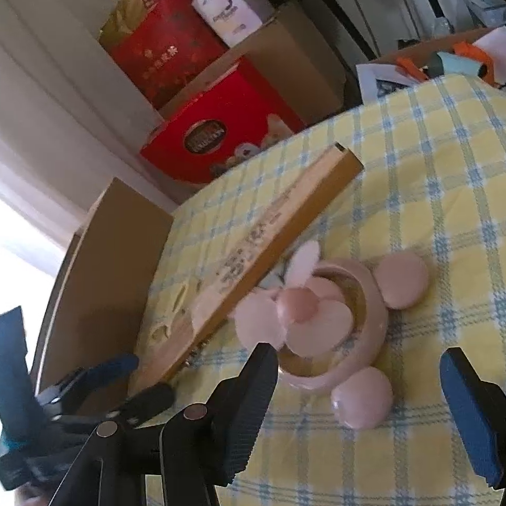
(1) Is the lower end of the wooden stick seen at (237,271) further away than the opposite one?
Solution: Yes.
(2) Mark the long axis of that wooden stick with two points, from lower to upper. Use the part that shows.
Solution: (138,401) and (350,151)
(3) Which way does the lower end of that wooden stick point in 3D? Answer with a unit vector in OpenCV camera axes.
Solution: x=-0.63, y=0.71, z=0.31
